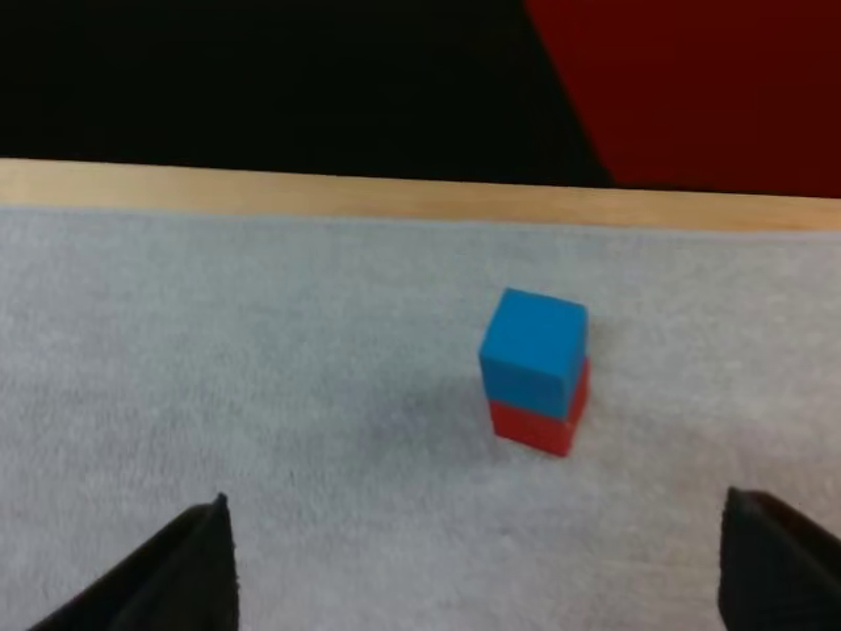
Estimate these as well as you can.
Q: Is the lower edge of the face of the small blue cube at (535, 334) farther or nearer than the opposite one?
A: nearer
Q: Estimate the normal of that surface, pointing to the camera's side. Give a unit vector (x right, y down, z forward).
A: x=-0.14, y=-0.58, z=-0.80
